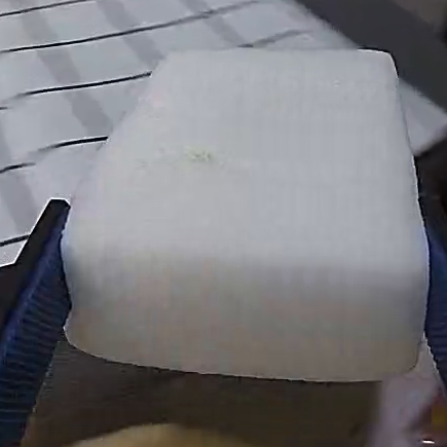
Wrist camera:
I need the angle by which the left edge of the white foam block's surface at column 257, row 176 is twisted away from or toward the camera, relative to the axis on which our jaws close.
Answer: 1 deg away.
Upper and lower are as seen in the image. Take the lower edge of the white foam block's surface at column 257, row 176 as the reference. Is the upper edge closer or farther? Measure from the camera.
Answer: Farther.
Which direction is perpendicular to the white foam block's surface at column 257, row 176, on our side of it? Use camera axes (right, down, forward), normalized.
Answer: [-0.02, -0.78, -0.63]
